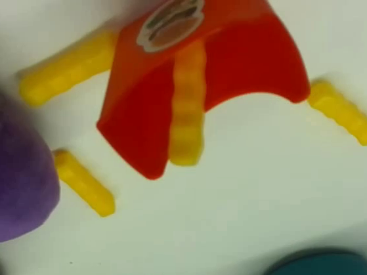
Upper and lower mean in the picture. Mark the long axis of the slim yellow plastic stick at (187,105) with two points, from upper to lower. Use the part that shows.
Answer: (192,40) and (183,165)
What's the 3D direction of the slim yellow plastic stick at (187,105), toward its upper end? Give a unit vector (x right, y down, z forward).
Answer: (0.08, -0.98, 0.15)
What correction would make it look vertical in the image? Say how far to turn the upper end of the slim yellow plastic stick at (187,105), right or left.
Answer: turn it left by 4 degrees
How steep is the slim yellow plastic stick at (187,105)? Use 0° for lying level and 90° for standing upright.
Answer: 50 degrees
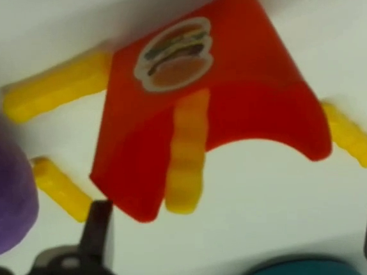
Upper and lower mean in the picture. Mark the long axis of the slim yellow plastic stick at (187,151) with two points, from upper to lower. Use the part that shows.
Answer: (194,88) and (180,213)
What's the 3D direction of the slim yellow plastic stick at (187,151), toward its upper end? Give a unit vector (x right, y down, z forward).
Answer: (0.10, -0.99, 0.11)
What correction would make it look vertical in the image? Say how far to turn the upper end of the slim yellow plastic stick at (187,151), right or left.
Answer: turn it left by 6 degrees
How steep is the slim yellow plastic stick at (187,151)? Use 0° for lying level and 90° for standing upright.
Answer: 53 degrees
